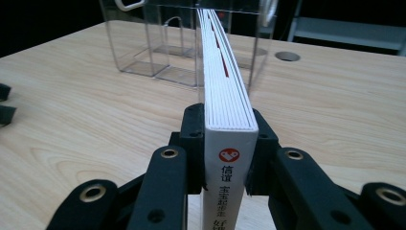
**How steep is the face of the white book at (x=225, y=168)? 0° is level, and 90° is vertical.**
83 degrees

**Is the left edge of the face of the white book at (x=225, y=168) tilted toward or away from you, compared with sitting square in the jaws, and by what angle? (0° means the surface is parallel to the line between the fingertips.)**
toward me by 1 degree

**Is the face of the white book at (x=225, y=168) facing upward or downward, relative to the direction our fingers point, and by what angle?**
downward by 14 degrees

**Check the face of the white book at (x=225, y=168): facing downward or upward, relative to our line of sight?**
downward

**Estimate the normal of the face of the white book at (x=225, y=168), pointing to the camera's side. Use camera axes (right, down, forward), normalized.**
x=0.02, y=0.53, z=-0.85

